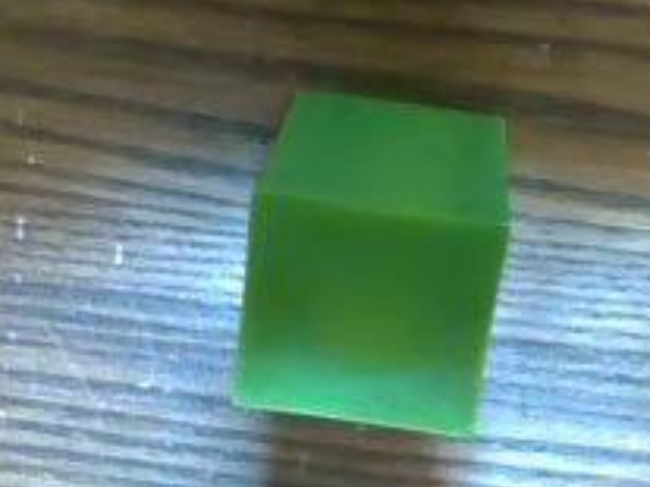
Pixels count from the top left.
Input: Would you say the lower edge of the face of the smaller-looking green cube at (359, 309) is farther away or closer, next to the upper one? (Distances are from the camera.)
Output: Farther away
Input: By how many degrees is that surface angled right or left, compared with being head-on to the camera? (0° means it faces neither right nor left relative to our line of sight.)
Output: 4° left
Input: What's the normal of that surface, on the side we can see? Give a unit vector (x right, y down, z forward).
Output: [-0.09, 0.48, -0.87]
